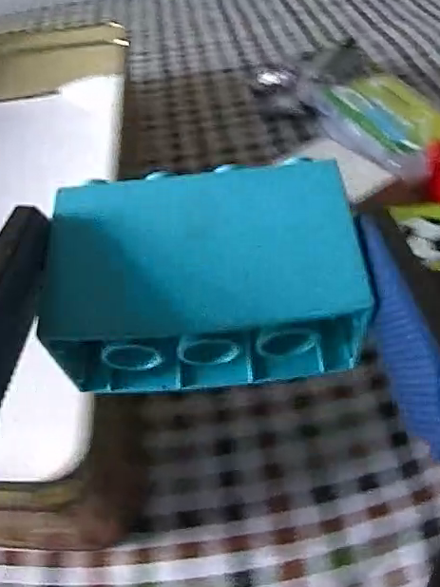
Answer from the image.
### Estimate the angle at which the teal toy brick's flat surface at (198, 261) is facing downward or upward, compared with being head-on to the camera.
29° upward

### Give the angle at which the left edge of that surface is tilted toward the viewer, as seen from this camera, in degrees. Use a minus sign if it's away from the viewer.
-7

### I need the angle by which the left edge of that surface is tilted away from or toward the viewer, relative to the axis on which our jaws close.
7° away from the viewer

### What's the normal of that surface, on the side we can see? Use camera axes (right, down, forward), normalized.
(-0.07, -0.43, -0.90)

